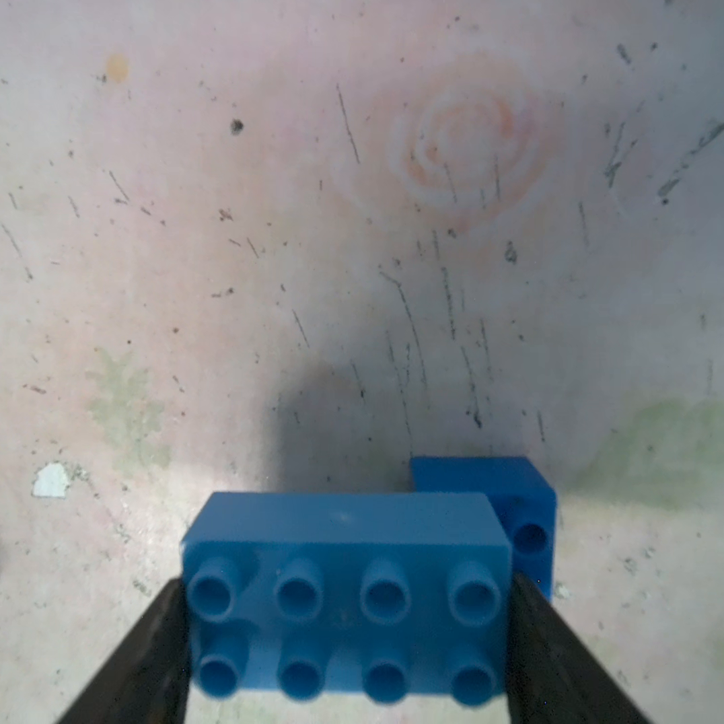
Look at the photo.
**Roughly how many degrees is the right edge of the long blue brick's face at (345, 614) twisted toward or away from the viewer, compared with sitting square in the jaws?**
2° toward

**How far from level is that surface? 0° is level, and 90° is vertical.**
3°

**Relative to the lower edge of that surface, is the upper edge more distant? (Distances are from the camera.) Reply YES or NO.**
NO

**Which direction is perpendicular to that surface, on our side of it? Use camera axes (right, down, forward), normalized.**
(0.02, 0.16, -0.99)

